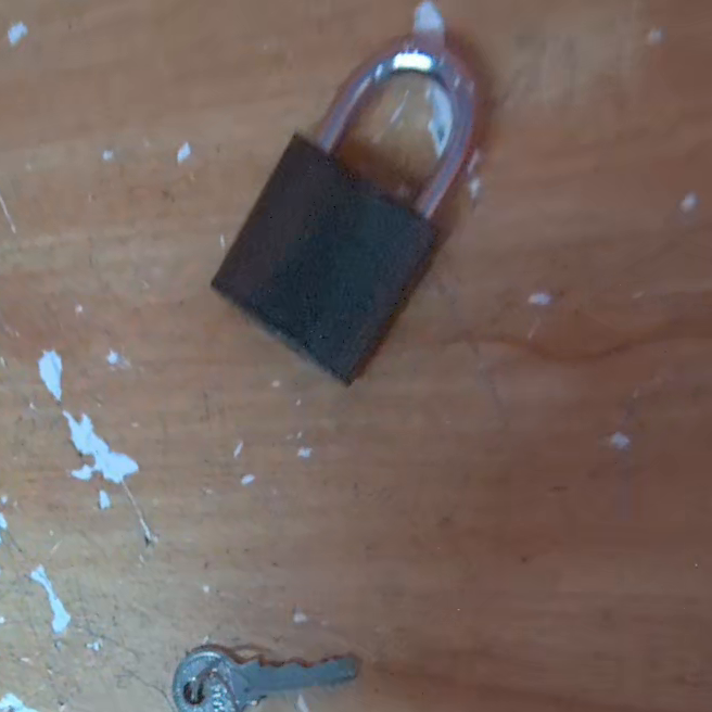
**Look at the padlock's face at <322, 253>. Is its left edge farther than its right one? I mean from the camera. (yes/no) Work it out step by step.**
Normal (right, down, forward): x=-0.14, y=-0.24, z=-0.96
Result: yes

